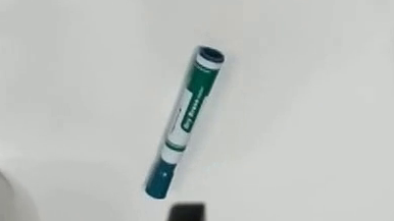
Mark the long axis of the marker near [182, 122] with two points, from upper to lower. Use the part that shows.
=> [213, 48] and [151, 197]
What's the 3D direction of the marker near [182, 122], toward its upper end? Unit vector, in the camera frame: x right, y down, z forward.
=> (0.34, -0.81, -0.47)
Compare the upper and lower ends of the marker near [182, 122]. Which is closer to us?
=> Upper
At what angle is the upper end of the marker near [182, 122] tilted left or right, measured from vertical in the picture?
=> 23 degrees right
